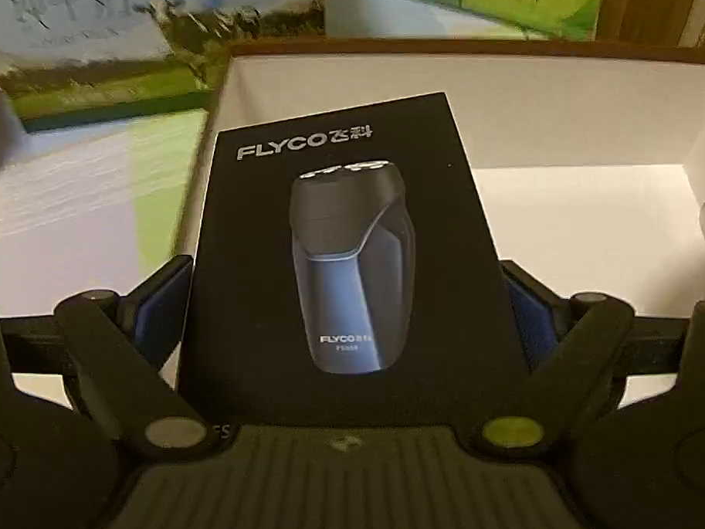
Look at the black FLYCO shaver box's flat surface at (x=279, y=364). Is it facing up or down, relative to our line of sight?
Up.

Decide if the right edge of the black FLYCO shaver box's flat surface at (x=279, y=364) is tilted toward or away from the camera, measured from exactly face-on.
Toward.

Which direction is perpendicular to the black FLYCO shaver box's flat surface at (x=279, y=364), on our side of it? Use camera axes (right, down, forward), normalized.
(-0.15, -0.56, -0.81)

